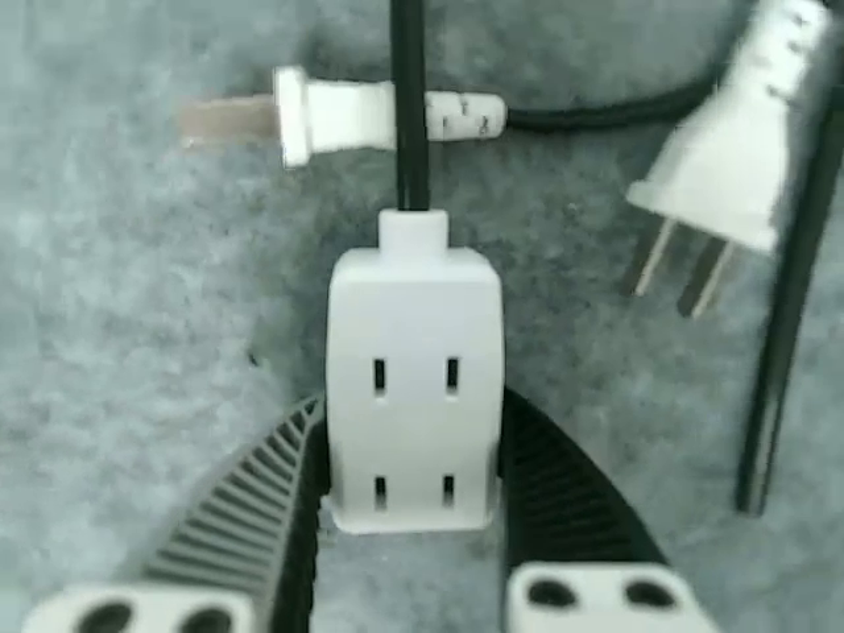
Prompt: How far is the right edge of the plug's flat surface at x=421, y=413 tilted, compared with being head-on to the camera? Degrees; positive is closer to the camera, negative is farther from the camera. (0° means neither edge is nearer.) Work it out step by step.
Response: Normal (right, down, forward): (0.02, 0.26, -0.97)
Result: -1

